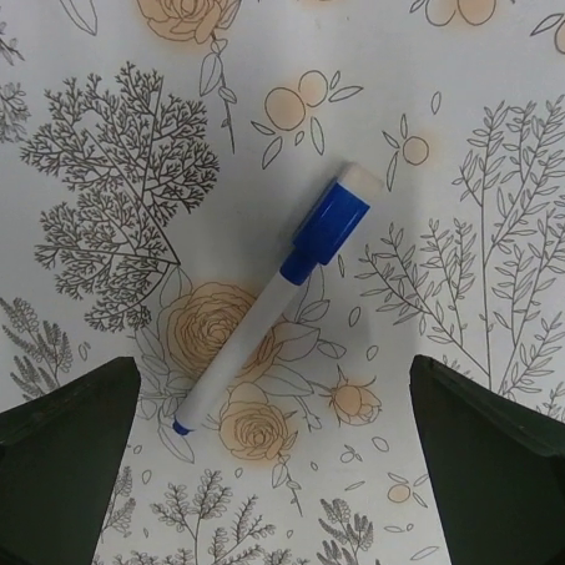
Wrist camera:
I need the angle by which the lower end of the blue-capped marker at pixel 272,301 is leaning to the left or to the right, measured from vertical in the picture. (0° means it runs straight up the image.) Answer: To the left by 37°.
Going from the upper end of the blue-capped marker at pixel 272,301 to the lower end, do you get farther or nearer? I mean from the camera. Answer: Farther.
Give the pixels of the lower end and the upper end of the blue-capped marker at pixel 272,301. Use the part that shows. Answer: 176,431 and 368,172
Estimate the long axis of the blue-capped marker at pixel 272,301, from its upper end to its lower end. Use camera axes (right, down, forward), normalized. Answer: x=-0.57, y=0.77, z=0.30
